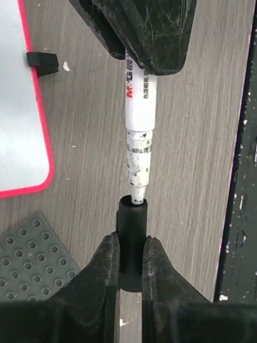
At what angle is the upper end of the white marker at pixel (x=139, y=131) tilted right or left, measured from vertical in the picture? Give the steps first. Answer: Ends: upper (x=140, y=52); lower (x=138, y=203)
Result: Right by 1°
